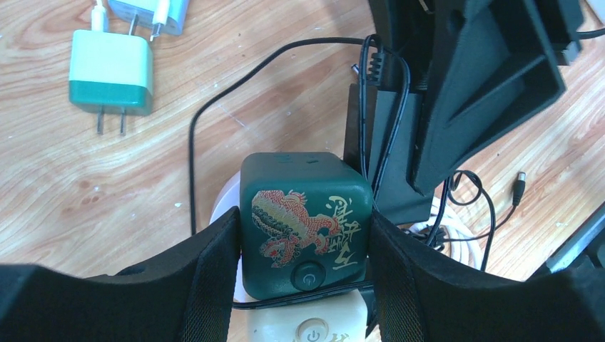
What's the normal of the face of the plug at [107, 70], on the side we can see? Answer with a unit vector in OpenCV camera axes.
[0.25, -0.10, -0.96]

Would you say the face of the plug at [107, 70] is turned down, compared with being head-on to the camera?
no

